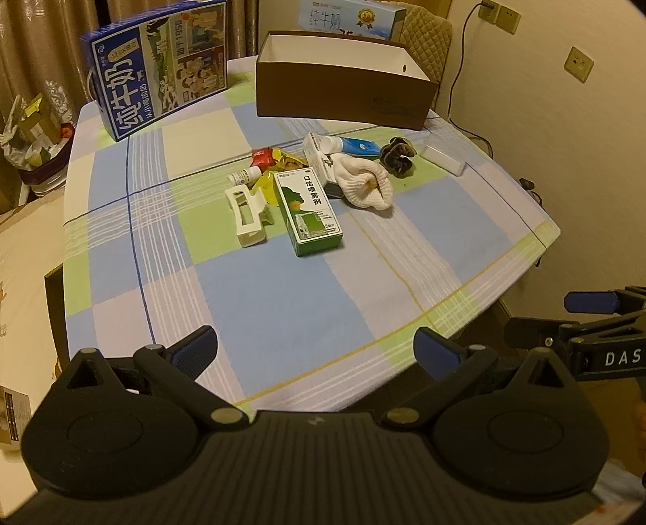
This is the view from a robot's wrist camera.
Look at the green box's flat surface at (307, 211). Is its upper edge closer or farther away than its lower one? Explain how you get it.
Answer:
Normal (right, down, forward): x=0.13, y=-0.46, z=-0.88
Result: Farther away.
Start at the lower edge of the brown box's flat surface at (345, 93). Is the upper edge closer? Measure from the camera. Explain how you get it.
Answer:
Normal (right, down, forward): x=0.04, y=0.87, z=-0.49
Result: Yes.
